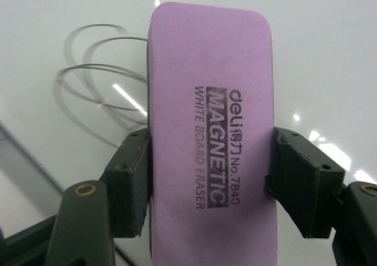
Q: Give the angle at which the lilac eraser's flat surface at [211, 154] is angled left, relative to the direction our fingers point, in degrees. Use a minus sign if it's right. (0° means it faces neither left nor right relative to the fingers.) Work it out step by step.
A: Normal (right, down, forward): x=0.12, y=0.04, z=-0.99
Fingers: x=0.00, y=-0.31, z=0.95
Result: -7
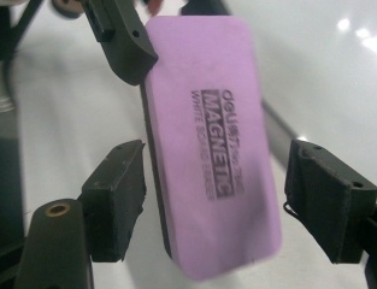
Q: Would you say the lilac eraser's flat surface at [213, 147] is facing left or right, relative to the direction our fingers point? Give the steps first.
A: Normal (right, down, forward): x=0.27, y=-0.09, z=-0.96
Fingers: x=0.01, y=-0.31, z=0.95
Result: Right
